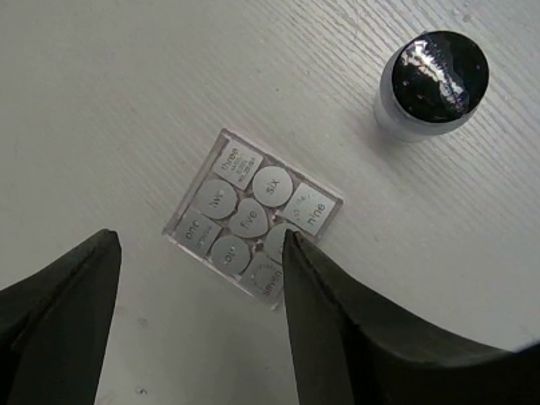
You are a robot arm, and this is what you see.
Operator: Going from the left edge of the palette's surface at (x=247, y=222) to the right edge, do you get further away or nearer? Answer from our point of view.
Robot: Nearer.
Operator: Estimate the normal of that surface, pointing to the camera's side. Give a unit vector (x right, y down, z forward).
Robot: (-0.19, 0.05, -0.98)
